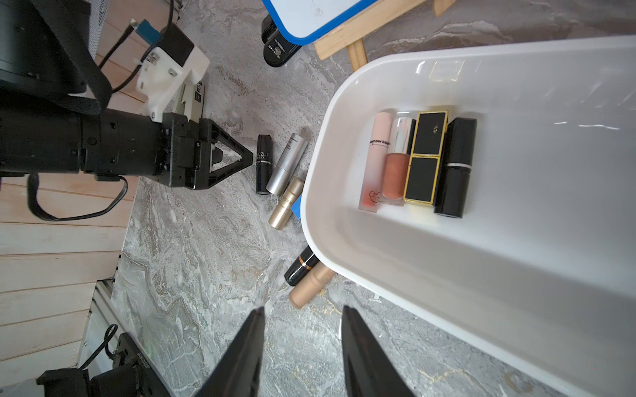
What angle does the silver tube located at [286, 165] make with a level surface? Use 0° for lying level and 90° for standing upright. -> 2 degrees
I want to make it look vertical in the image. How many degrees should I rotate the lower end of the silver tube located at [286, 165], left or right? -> turn it 27 degrees right
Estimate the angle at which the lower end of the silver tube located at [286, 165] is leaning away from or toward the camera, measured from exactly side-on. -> 4 degrees away
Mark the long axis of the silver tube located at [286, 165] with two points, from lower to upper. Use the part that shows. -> [271, 194] and [301, 136]
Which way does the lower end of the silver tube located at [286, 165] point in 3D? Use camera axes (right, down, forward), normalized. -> [-0.50, 0.86, 0.12]
